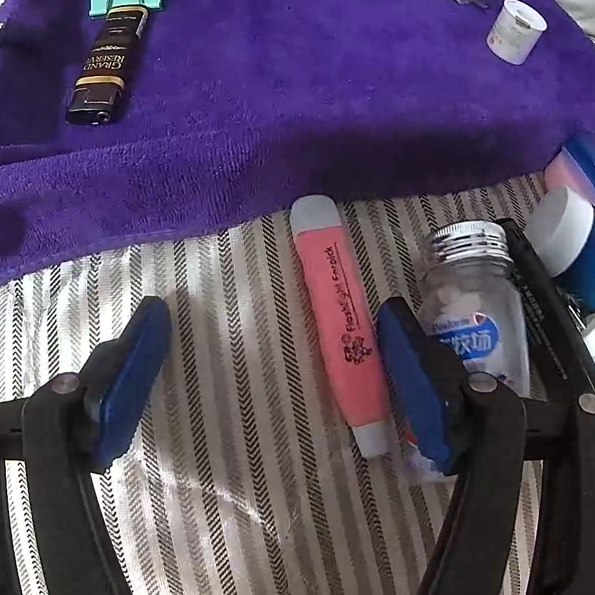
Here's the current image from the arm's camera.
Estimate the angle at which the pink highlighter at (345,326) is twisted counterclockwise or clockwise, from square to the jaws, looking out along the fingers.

16° counterclockwise.

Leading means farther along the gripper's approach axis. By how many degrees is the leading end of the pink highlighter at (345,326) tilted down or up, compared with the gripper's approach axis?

46° up.

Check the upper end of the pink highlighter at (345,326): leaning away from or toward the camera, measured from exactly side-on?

Away from the camera.

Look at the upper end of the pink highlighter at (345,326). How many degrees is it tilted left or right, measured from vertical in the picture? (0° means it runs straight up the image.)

14° left.

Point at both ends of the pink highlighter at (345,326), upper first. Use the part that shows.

(310,195) and (377,457)

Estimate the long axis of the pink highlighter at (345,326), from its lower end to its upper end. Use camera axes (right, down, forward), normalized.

[-0.22, -0.95, 0.24]

